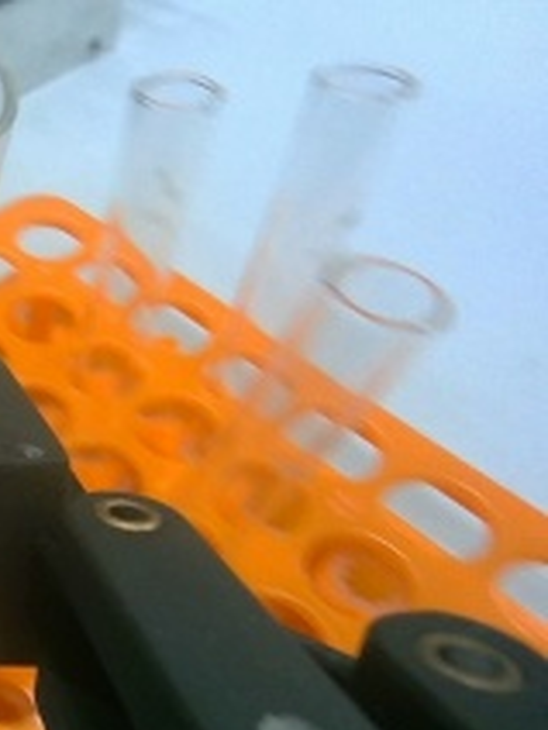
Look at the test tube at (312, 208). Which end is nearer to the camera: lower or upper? Upper
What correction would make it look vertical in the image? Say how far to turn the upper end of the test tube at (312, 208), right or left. Turn it left by 25 degrees
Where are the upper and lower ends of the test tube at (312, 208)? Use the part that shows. (378, 65) and (255, 332)
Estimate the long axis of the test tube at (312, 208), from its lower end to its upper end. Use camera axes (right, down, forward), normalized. (0.30, -0.72, -0.63)
